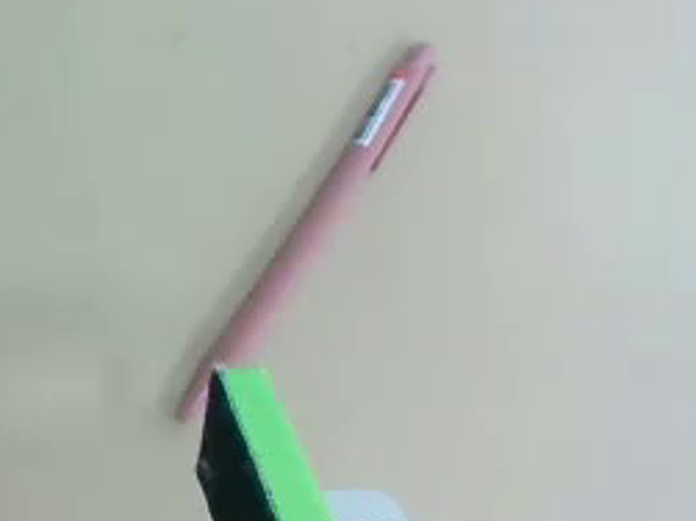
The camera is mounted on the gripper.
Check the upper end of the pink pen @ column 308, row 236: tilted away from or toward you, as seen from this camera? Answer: Away from me.
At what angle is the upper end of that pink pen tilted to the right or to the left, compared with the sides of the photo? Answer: To the right by 34°.
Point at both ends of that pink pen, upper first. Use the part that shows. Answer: column 428, row 47 and column 178, row 417
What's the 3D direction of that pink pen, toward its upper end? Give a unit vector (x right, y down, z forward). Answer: x=0.52, y=-0.79, z=0.33
